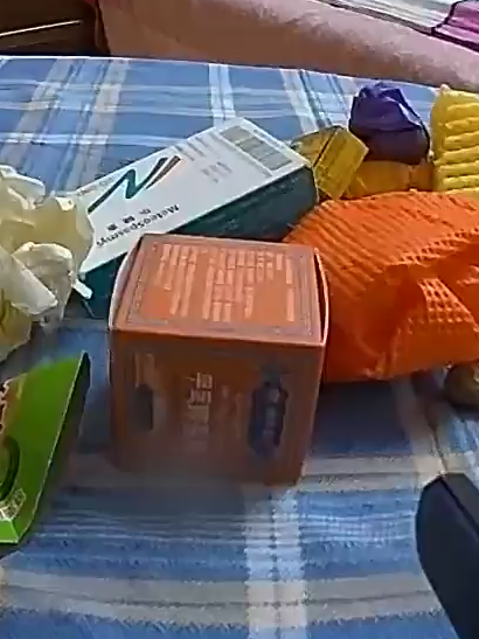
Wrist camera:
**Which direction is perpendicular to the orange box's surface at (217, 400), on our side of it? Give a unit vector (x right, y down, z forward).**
[0.02, 0.54, -0.84]

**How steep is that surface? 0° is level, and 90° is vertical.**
87 degrees

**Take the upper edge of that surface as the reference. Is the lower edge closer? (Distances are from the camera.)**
No

